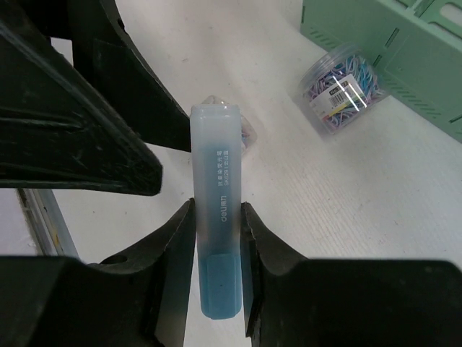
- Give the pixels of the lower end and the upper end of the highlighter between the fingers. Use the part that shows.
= column 218, row 319 and column 218, row 103
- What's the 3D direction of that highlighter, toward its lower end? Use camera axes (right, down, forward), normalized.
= x=0.00, y=0.99, z=0.13
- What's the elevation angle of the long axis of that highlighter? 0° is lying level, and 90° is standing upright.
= 15°.
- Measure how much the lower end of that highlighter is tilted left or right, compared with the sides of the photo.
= 0°.
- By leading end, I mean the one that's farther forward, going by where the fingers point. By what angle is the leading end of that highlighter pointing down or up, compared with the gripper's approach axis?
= 47° up.
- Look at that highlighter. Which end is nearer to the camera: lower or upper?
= Upper.
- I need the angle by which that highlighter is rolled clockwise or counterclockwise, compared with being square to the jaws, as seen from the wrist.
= 0°.
